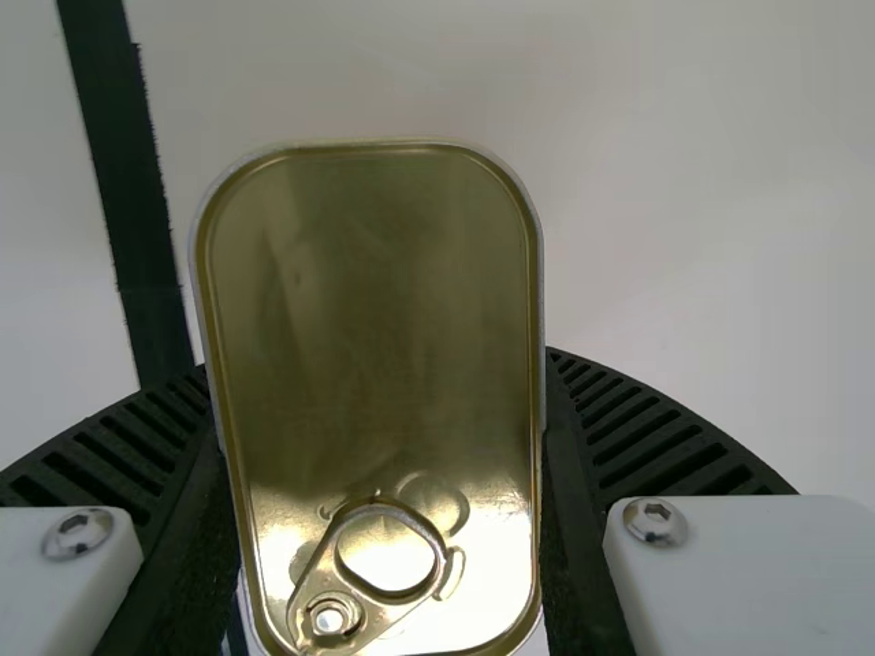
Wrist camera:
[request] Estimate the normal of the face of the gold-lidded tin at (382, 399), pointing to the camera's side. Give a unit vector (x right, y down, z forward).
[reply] [0.09, 0.11, -0.99]
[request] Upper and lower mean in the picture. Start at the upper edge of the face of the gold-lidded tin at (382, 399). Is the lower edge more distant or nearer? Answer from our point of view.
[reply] more distant
